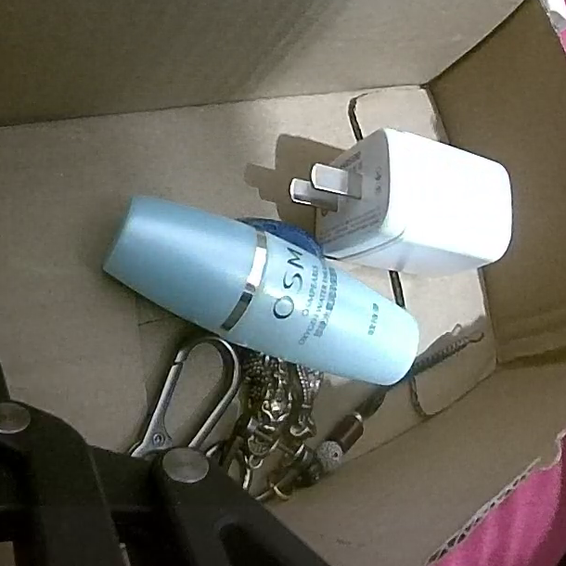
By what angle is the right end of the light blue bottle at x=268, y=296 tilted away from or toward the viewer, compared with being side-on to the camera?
Away by 25 deg
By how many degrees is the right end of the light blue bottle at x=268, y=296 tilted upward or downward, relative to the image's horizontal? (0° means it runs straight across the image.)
Down by 24 deg
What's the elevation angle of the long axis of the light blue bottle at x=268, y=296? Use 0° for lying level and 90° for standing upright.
5 deg
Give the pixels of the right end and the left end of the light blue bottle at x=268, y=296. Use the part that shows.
x=412, y=363 and x=119, y=229
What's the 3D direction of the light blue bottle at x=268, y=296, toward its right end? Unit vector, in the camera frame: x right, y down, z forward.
[0.84, 0.38, 0.40]
